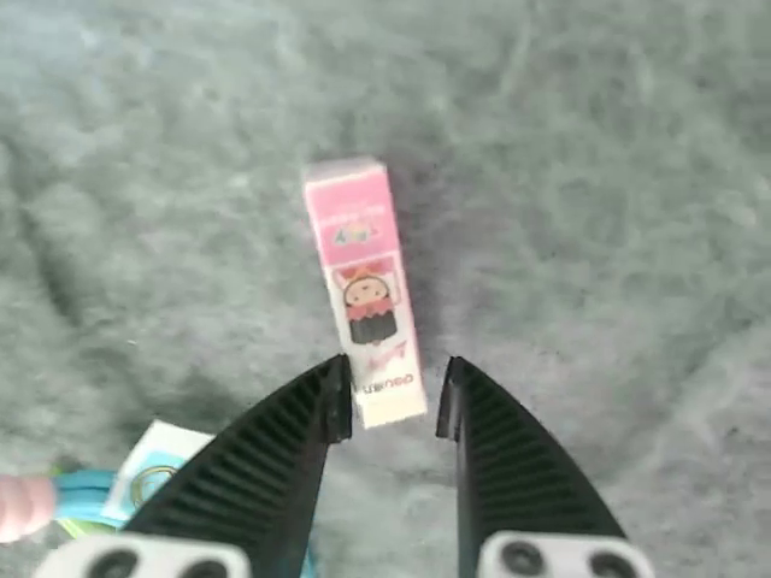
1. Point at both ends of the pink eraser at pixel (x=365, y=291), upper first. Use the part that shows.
(x=330, y=161) and (x=400, y=420)
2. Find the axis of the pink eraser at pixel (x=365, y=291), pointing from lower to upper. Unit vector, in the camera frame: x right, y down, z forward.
(-0.22, -0.86, -0.45)
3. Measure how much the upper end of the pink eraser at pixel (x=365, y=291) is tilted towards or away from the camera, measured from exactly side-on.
28 degrees towards the camera.
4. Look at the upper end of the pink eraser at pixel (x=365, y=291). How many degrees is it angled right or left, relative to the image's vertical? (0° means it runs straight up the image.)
15 degrees left.
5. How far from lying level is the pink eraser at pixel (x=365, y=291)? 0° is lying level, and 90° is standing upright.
6 degrees.
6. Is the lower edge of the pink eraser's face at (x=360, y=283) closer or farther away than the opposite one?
Farther away.
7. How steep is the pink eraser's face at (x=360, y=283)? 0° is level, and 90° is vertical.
11 degrees.
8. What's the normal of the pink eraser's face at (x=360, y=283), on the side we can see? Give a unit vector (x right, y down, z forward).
(0.12, 0.44, -0.89)
